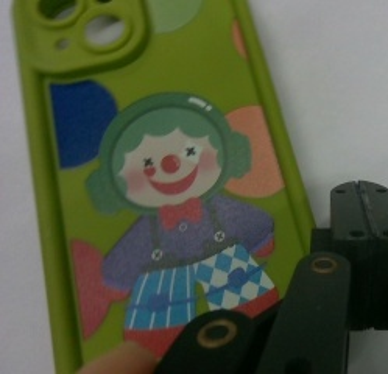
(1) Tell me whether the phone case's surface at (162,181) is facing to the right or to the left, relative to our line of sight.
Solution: left
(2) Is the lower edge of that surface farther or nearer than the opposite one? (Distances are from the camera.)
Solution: nearer
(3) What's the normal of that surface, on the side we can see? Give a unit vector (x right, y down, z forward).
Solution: (-0.30, -0.17, -0.94)
